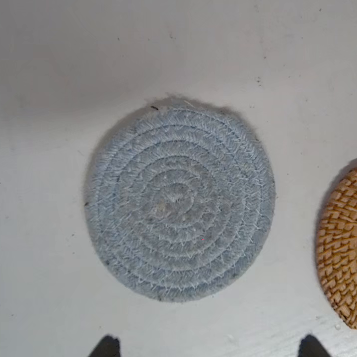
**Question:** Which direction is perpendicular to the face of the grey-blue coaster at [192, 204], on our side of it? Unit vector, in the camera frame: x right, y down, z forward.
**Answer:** x=0.05, y=0.02, z=-1.00

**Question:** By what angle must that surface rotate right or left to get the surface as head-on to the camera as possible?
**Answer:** turn it 5° left

